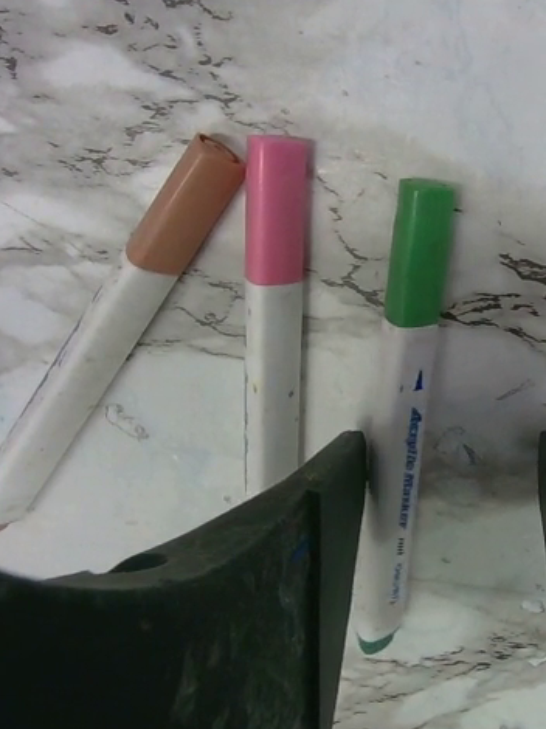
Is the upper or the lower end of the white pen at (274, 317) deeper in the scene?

Lower.

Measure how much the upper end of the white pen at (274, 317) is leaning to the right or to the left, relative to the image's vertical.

2° right.

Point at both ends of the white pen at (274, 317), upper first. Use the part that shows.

(279, 136) and (270, 493)

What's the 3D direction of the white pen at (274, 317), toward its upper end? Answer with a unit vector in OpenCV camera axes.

[0.02, -0.92, -0.39]

